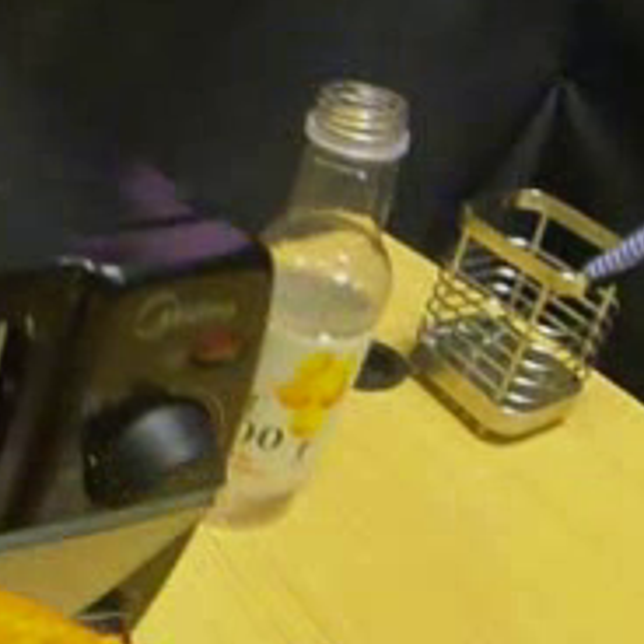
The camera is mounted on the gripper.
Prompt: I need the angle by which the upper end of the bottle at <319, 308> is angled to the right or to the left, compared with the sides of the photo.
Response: to the right by 15 degrees

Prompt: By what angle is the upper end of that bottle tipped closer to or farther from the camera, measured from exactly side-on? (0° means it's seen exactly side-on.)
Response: closer to the camera by 19 degrees

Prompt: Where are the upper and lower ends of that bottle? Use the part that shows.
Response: <364, 83> and <245, 527>

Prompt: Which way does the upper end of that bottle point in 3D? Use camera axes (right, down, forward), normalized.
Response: x=0.22, y=-0.92, z=-0.32

